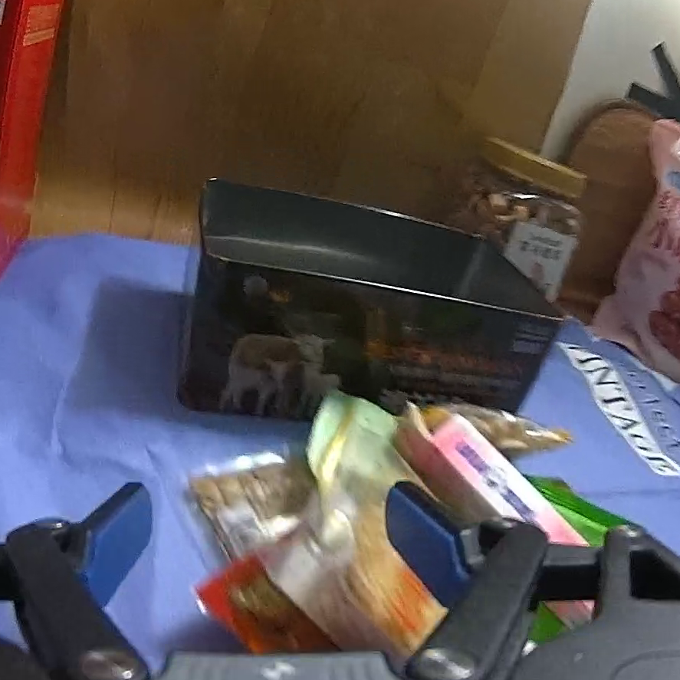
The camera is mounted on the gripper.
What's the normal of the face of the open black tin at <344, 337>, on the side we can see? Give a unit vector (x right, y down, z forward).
[0.22, 0.51, -0.83]
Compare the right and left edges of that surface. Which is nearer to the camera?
Left.
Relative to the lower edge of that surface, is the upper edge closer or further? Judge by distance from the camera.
Closer.
